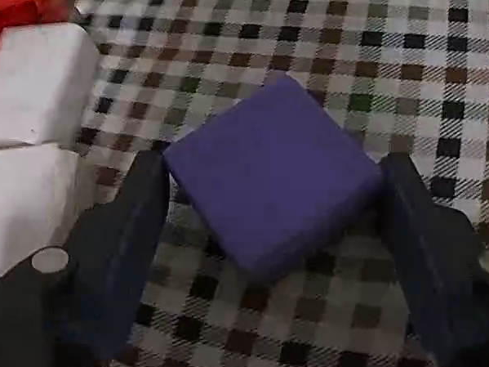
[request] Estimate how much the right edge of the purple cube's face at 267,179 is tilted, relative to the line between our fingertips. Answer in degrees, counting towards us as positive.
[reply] 7
